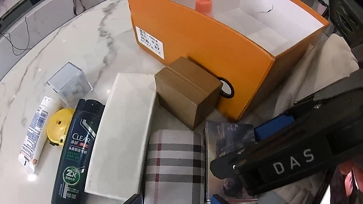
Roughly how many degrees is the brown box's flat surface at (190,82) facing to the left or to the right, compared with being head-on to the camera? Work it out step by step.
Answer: Normal (right, down, forward): x=0.01, y=-0.54, z=-0.84
Result: To the right by 4 degrees
